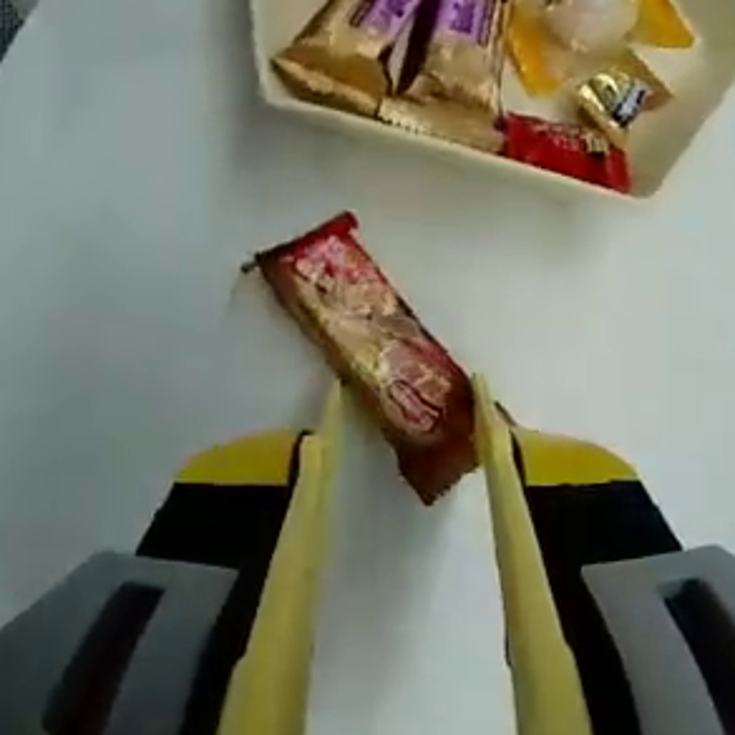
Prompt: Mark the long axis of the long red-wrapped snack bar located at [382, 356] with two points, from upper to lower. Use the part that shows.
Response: [298, 230] and [470, 477]

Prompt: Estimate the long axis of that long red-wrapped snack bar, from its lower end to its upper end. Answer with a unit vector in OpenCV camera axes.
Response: x=-0.56, y=-0.83, z=0.06

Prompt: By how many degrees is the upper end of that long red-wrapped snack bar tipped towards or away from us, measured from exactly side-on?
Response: 4 degrees away

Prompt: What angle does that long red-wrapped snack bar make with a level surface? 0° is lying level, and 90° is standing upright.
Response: 1 degree

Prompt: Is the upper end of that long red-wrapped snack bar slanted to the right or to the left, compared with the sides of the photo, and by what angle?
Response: 35 degrees left

